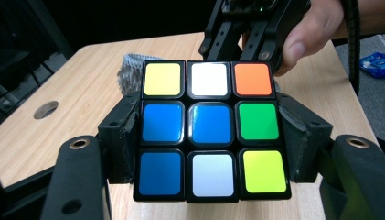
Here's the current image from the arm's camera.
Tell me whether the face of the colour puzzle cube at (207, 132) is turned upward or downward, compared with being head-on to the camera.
Up.
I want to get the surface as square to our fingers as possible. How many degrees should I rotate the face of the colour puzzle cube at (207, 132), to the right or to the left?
0 degrees.
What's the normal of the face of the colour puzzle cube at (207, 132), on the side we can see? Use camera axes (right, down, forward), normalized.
(0.01, -0.38, -0.92)
